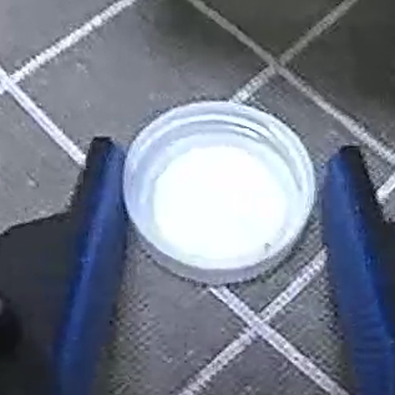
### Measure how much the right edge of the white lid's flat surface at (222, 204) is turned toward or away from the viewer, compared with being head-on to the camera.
away by 4°

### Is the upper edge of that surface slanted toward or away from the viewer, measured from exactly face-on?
away

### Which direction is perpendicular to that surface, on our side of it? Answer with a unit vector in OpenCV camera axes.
x=0.04, y=-0.38, z=-0.92

